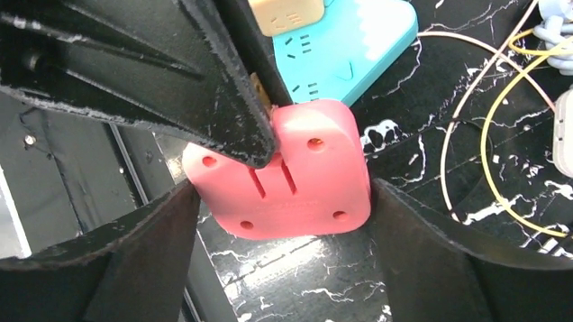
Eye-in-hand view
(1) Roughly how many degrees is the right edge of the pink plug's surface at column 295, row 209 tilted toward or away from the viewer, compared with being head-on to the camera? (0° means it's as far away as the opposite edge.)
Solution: toward the viewer by 10 degrees
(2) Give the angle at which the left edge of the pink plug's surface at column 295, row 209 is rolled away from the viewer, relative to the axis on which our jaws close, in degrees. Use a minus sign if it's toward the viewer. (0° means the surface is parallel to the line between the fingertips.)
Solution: 8
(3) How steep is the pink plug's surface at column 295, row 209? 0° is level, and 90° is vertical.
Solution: 45 degrees
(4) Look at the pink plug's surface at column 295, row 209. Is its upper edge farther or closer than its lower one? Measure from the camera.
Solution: closer
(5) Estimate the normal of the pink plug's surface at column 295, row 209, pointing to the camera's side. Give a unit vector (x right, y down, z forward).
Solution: [-0.13, 0.66, -0.74]
